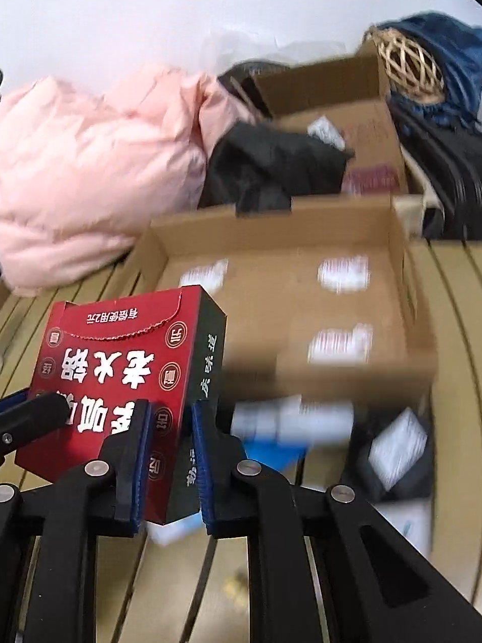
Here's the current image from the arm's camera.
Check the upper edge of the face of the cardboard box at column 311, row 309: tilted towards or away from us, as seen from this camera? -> away
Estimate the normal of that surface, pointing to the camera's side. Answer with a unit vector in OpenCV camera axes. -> x=-0.22, y=-0.61, z=-0.76
